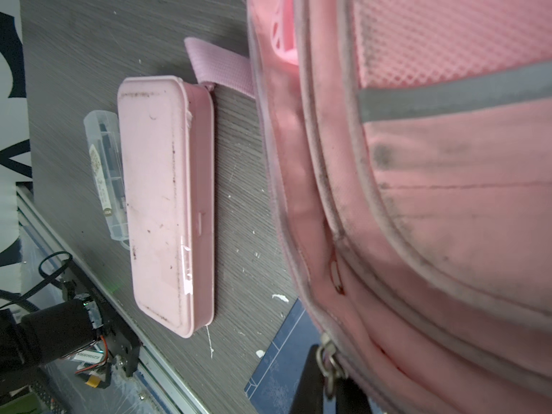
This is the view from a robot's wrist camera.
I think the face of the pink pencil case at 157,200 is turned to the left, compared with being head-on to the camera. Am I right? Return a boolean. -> true
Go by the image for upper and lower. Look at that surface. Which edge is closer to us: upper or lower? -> the upper edge
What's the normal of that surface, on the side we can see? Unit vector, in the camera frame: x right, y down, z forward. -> (-0.62, 0.13, -0.78)
